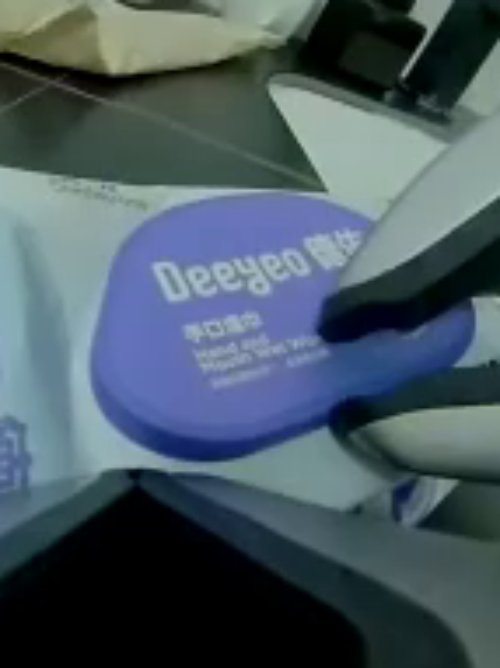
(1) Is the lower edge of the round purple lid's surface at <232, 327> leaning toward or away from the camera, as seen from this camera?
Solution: toward
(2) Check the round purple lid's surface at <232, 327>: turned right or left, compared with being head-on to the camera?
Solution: right
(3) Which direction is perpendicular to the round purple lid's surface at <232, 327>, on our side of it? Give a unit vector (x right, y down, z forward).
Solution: [0.36, -0.55, -0.76]
